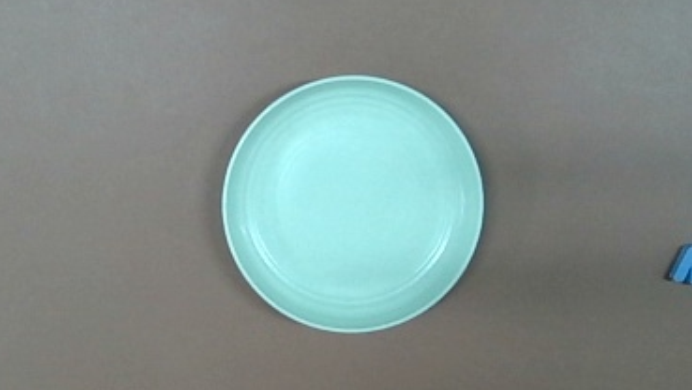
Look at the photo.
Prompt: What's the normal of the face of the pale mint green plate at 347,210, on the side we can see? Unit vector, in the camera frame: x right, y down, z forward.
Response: (0.05, 0.14, -0.99)

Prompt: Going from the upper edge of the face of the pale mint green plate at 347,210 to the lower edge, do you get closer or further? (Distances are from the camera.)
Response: Further.

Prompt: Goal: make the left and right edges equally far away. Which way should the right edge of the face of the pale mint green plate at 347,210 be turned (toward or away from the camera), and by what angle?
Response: Turn it 3° toward the camera.

